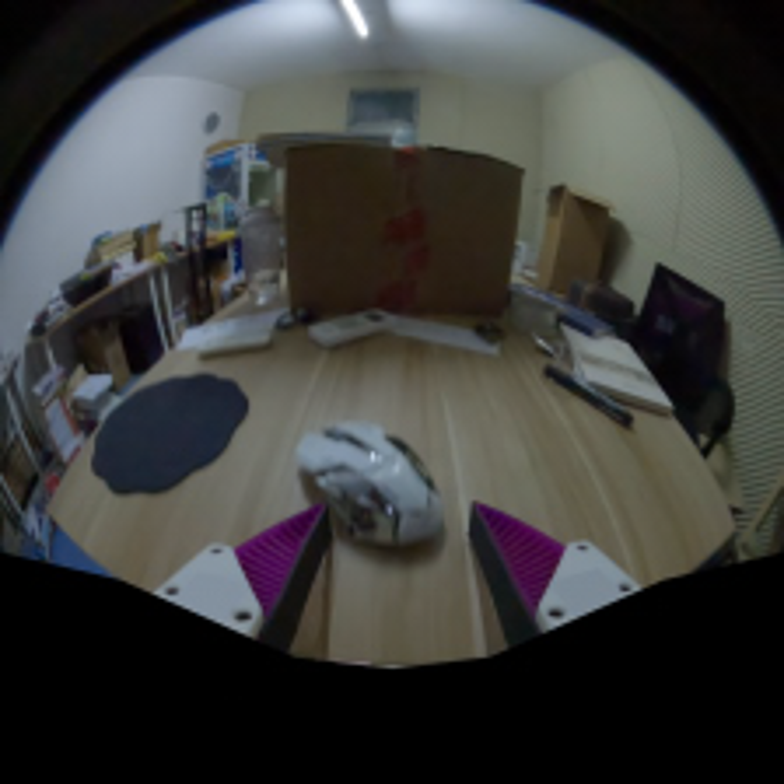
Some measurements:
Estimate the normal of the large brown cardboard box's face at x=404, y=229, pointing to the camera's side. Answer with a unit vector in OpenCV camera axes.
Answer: [0.10, 0.56, -0.82]
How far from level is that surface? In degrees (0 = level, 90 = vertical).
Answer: 90 deg
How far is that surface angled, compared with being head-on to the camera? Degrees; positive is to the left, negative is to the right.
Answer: -8
